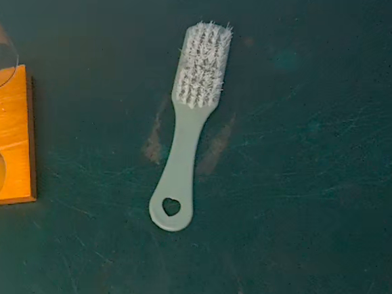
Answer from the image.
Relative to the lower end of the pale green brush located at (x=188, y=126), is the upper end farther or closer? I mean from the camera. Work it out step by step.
Ends: upper (x=210, y=22); lower (x=166, y=229)
Axis, lower to upper (right, down, forward): [0.22, -0.96, 0.18]
Result: farther
